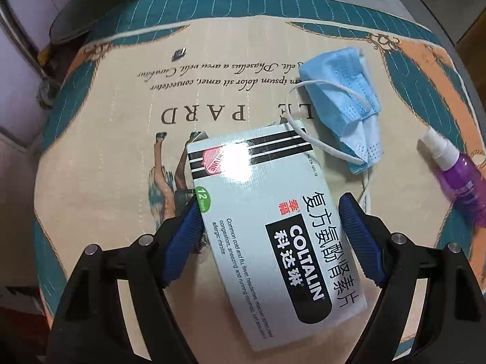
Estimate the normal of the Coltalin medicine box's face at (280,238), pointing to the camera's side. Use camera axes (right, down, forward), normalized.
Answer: x=-0.05, y=-0.19, z=-0.98
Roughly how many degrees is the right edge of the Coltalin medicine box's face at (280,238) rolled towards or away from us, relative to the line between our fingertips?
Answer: away by 4°
